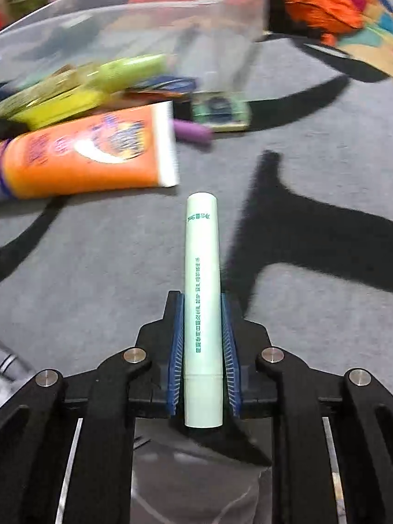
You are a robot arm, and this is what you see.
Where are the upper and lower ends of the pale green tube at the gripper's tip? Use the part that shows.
(200,192) and (205,428)
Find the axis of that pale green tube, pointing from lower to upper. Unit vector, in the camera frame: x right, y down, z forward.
(-0.01, -0.90, 0.44)
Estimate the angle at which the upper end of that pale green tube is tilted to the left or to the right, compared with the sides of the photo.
1 degree left.
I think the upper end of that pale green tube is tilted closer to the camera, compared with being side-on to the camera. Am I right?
Nope.
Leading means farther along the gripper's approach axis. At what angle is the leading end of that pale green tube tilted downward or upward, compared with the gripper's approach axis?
43 degrees up.
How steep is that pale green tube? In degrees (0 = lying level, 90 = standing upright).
3 degrees.
